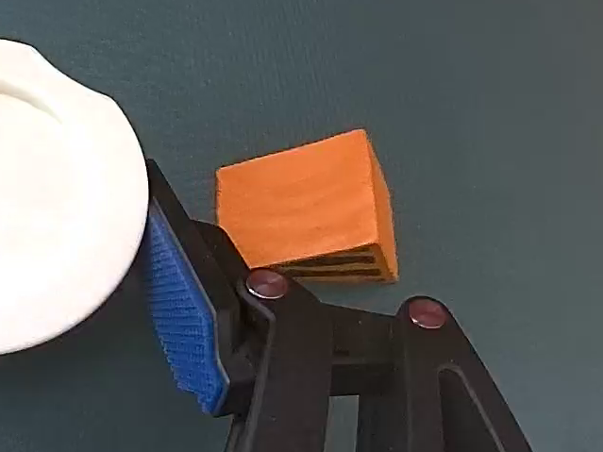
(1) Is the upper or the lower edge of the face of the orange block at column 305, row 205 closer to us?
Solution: The lower edge.
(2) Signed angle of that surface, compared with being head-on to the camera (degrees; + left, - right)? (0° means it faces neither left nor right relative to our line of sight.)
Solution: 12
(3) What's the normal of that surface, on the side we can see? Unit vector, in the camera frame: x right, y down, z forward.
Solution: (-0.21, -0.25, -0.95)
